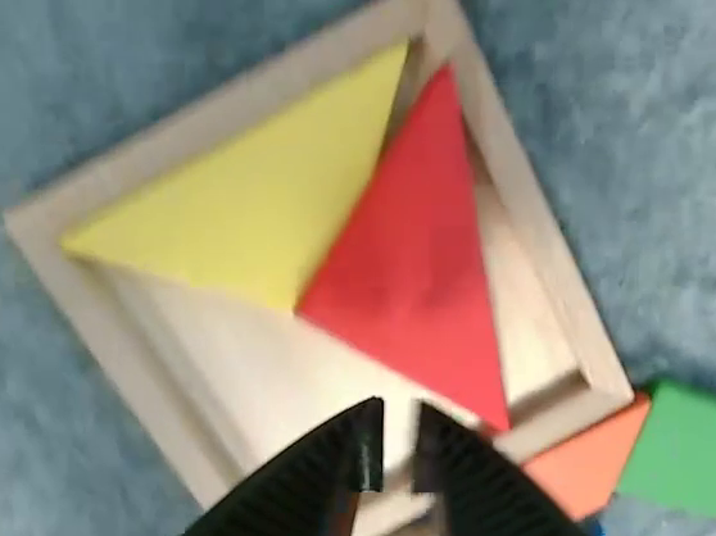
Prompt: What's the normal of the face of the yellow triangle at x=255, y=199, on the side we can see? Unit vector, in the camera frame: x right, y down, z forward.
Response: x=-0.05, y=0.15, z=-0.99

